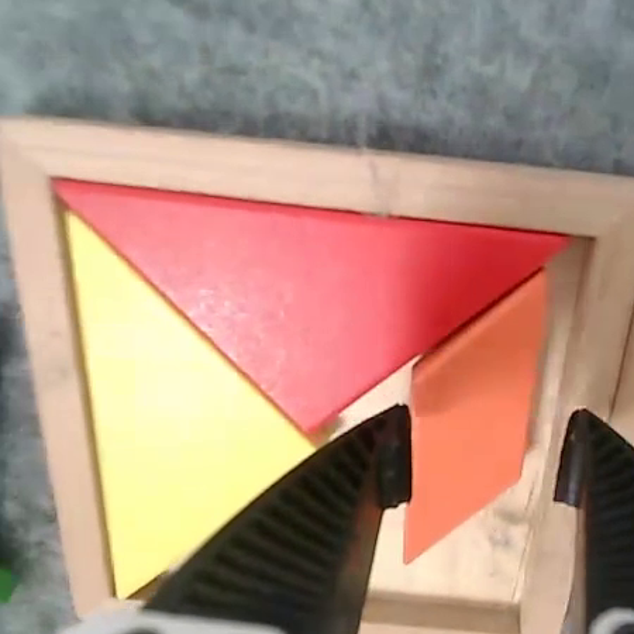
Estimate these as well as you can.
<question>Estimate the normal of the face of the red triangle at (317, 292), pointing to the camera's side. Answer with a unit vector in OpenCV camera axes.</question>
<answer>[-0.24, 0.37, -0.90]</answer>
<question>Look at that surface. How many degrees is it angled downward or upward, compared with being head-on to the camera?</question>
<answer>20° down.</answer>
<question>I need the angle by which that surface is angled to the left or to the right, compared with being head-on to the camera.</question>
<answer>15° left.</answer>
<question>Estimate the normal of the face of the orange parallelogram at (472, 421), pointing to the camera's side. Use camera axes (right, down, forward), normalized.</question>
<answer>[-0.20, 0.38, -0.90]</answer>
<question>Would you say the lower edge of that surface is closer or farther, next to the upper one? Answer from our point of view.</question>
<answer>Farther.</answer>
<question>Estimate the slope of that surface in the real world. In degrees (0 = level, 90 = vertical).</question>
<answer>3°.</answer>
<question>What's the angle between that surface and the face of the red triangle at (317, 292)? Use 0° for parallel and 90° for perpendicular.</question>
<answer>3°.</answer>
